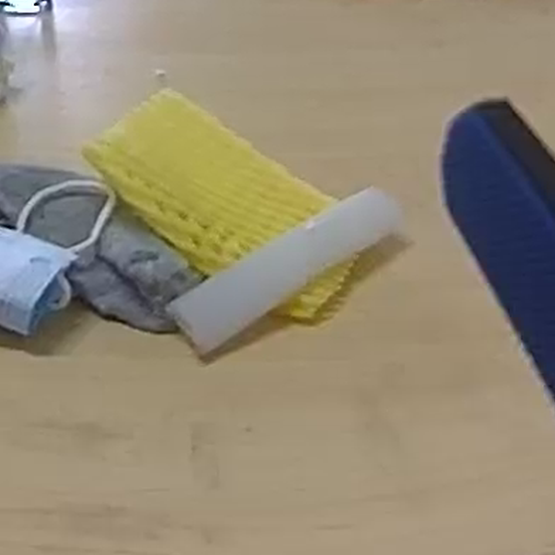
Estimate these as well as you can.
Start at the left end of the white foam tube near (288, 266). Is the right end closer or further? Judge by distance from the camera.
further
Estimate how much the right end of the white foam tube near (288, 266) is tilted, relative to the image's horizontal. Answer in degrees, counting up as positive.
33
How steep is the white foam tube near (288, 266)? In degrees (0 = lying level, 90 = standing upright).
5°
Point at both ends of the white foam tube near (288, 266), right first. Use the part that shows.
(391, 196) and (180, 331)
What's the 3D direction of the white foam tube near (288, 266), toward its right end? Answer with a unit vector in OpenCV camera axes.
x=0.72, y=-0.46, z=0.52
